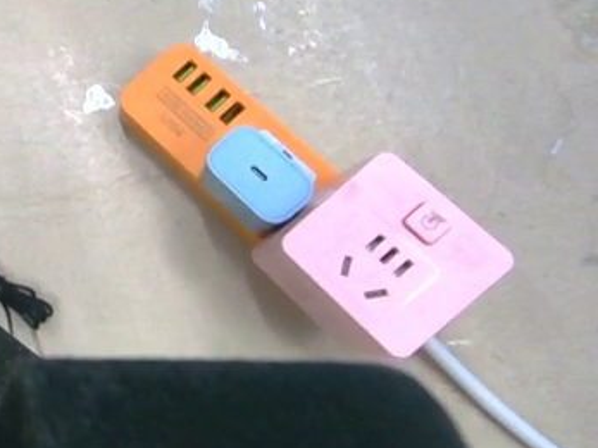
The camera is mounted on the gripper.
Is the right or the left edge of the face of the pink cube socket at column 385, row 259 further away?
right
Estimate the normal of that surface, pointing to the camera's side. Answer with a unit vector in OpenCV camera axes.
(0.24, -0.12, -0.96)
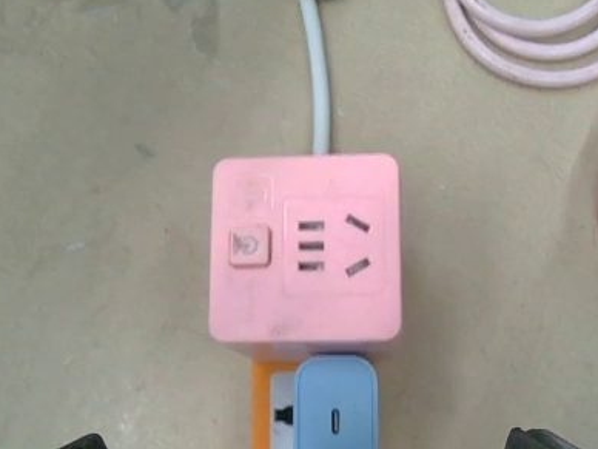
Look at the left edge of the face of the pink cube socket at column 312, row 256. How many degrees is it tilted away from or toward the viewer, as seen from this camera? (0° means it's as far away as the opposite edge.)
away by 7 degrees
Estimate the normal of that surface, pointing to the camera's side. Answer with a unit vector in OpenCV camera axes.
(-0.14, -0.27, -0.95)
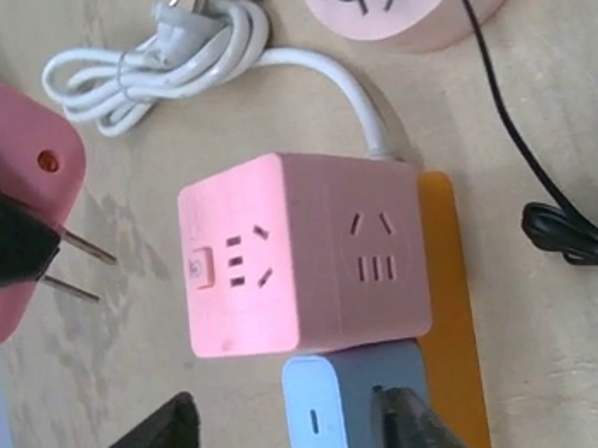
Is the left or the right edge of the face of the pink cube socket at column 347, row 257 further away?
right
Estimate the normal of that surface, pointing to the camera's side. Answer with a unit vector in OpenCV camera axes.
(0.64, -0.19, -0.74)
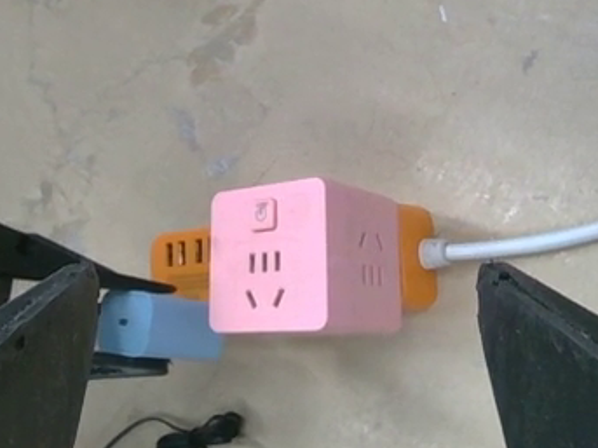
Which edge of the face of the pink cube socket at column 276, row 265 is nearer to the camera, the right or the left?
right
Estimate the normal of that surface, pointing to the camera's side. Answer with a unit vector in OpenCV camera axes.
(-0.58, -0.12, -0.81)
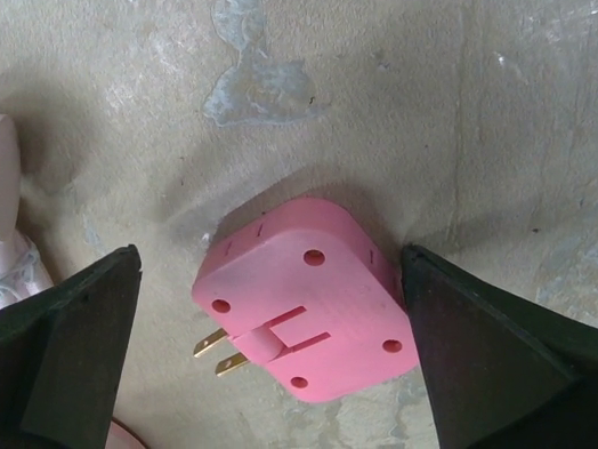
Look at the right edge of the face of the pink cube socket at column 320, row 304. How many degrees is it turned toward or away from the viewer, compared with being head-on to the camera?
toward by 4 degrees
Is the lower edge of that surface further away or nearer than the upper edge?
further away
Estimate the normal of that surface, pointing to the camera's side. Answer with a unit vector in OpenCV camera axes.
(-0.08, 0.59, -0.80)
